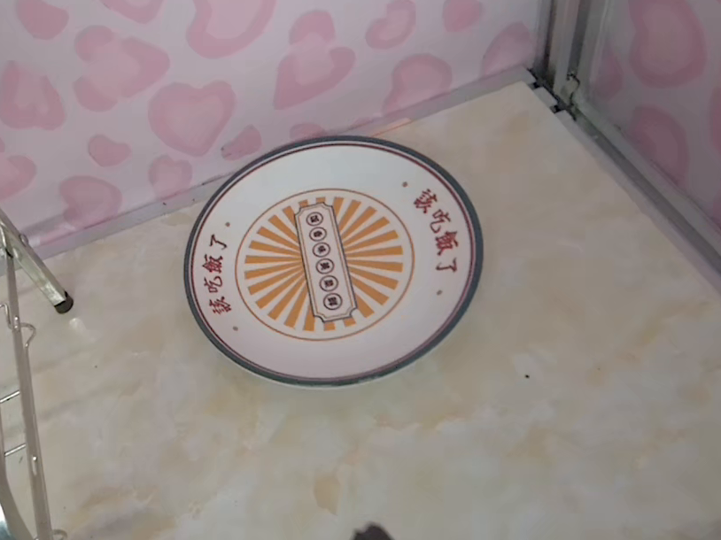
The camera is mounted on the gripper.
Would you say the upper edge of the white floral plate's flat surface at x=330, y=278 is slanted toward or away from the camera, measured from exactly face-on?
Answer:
Away
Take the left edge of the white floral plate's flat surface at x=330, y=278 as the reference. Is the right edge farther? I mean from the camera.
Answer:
No
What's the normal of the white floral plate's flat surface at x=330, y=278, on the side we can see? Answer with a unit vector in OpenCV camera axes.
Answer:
(-0.08, -0.55, -0.83)
